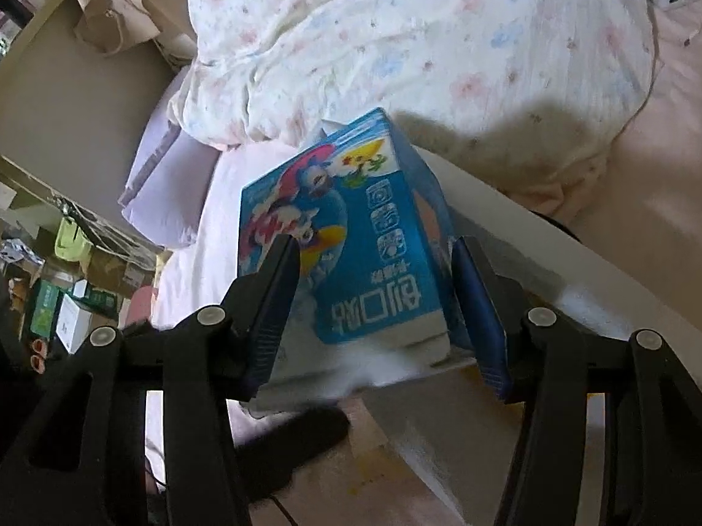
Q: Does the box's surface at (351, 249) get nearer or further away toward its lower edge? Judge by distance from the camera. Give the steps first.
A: Normal (right, down, forward): x=-0.46, y=-0.38, z=-0.81
Result: nearer
